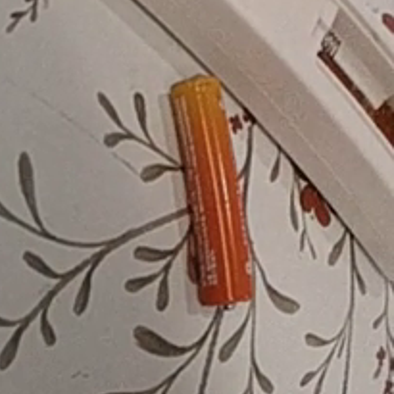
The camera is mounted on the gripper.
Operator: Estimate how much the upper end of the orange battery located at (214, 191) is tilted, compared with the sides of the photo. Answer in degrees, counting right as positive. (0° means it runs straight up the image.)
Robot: -9
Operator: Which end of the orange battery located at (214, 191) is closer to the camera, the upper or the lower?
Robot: Lower.
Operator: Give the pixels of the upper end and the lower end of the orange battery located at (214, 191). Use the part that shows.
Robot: (191, 79) and (228, 304)
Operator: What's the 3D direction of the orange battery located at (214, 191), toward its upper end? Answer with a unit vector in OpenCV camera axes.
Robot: [-0.17, -0.98, 0.14]
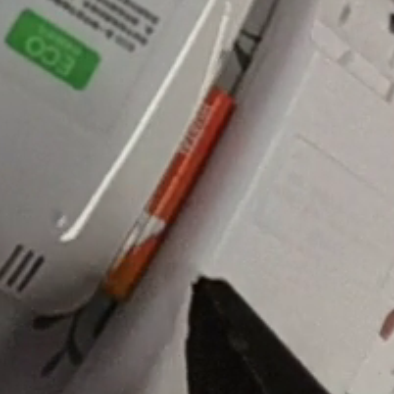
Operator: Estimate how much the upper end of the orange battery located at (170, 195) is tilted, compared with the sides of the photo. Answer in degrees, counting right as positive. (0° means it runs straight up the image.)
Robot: 29
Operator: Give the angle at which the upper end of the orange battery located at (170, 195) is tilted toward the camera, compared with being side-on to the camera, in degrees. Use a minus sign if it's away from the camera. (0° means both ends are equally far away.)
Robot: -5
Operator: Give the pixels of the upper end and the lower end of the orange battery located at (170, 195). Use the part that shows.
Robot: (225, 91) and (111, 297)
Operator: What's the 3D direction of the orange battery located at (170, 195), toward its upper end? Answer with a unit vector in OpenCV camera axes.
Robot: [0.46, -0.88, 0.10]
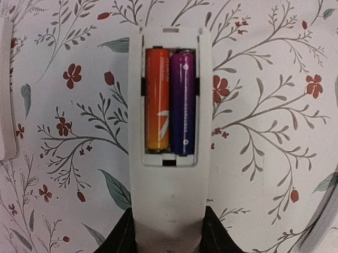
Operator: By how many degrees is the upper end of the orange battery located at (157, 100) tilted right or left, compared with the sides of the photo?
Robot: 1 degree right.
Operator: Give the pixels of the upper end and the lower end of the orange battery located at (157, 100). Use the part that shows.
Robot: (158, 48) and (156, 152)
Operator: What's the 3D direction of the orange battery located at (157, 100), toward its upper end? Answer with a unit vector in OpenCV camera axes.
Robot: [0.02, -0.99, -0.12]
